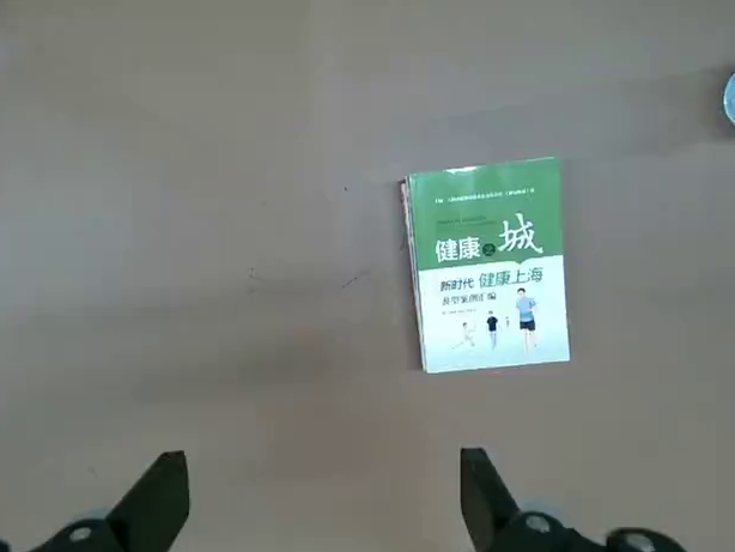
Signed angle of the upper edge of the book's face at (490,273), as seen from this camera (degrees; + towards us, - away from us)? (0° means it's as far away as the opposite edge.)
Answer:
7
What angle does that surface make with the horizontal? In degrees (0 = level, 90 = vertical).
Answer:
1 degree
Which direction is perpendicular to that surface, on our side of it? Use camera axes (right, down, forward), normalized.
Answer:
[0.01, 0.12, -0.99]
